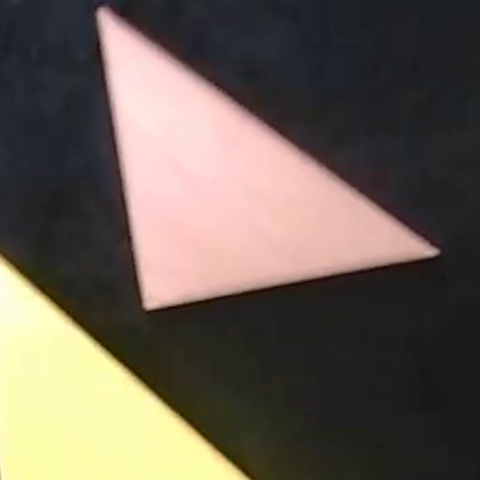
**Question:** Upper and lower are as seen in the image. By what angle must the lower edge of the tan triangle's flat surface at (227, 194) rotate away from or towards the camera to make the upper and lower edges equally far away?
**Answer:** 0 degrees.

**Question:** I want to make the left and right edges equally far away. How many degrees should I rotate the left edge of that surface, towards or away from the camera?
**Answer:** Turn it 7 degrees away from the camera.

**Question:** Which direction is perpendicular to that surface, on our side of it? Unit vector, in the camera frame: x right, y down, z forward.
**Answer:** [0.13, 0.06, -0.99]

